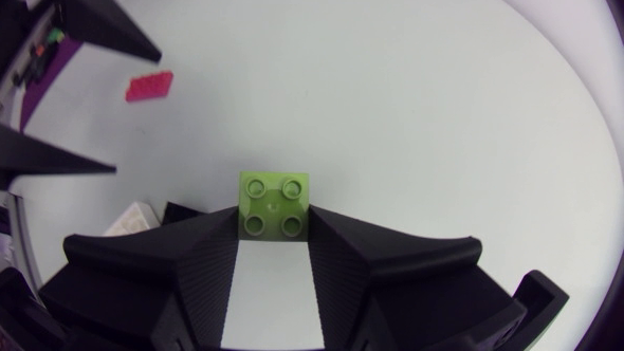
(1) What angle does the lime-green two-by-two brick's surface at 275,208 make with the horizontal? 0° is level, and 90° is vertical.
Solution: 13 degrees
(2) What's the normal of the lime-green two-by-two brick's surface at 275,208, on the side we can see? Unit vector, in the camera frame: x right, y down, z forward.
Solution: (0.11, -0.10, -0.99)
